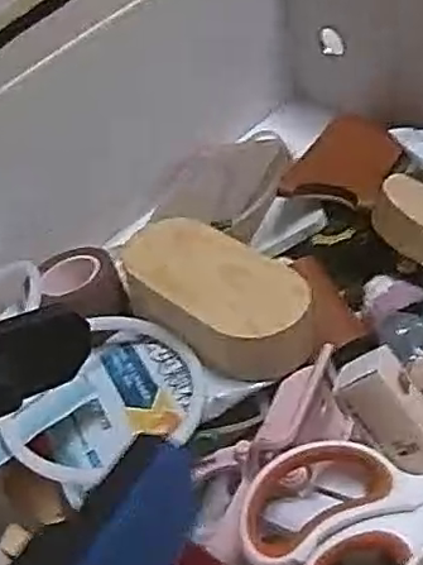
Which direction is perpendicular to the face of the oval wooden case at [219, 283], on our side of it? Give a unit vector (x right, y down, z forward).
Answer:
(-0.17, -0.73, -0.66)
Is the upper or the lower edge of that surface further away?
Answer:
Upper.
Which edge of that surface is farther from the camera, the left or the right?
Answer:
Left.
